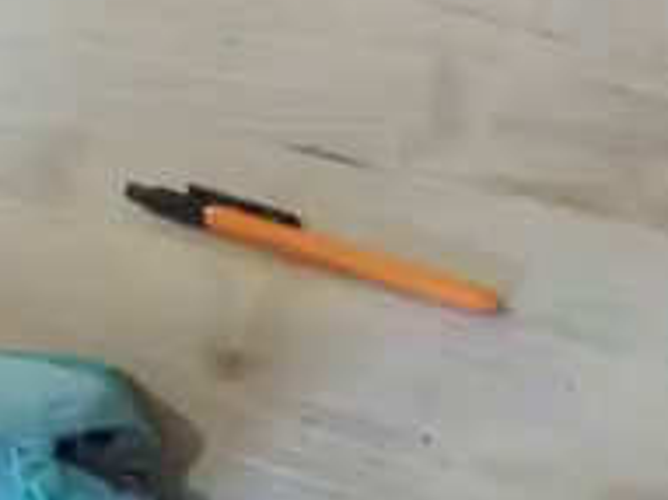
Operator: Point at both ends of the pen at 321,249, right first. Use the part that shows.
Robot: 501,310 and 125,183
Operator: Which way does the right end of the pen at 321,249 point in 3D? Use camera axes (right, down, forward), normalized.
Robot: x=0.87, y=0.27, z=-0.42
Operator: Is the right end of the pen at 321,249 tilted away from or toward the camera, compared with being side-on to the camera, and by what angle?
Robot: Toward the camera by 26°.
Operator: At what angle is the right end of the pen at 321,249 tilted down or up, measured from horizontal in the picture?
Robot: Down by 19°.
